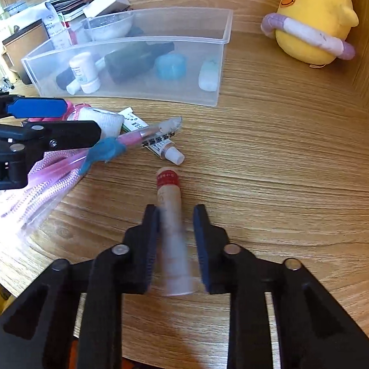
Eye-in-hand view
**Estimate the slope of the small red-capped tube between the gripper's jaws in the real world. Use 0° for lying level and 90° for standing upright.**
1°

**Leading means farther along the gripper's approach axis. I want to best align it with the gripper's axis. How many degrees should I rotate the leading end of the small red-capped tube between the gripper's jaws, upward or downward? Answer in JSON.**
{"turn": "down", "degrees": 37}

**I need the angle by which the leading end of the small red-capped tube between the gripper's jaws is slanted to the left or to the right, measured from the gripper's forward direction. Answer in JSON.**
{"direction": "left", "degrees": 6}

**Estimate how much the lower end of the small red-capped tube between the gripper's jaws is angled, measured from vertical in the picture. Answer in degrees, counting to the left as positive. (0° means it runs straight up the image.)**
-5

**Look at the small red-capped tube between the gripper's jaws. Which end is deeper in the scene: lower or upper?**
upper

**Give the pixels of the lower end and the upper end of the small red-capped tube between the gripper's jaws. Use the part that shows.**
(178, 295) and (167, 167)

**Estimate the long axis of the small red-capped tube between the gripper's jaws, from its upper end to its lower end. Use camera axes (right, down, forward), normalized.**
[0.11, 0.85, -0.52]

